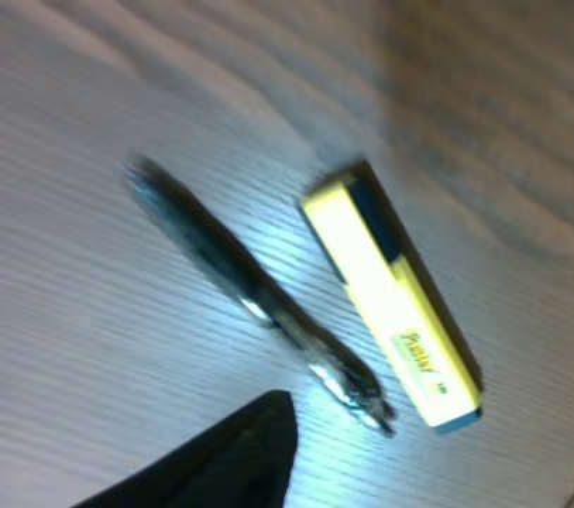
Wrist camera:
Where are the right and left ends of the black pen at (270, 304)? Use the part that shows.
(397, 426) and (125, 163)
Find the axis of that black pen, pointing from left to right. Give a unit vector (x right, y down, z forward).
x=0.66, y=0.73, z=0.17
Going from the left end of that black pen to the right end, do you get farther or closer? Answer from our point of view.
Farther.
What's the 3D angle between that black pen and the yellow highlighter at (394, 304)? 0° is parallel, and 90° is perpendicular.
12 degrees.
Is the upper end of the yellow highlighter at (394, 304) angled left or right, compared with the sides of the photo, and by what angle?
Left by 28 degrees.
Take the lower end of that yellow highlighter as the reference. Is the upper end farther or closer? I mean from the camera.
Closer.
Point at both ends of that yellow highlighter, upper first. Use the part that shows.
(328, 181) and (462, 428)
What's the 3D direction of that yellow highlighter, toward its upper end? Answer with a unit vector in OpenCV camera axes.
x=-0.49, y=-0.84, z=-0.24
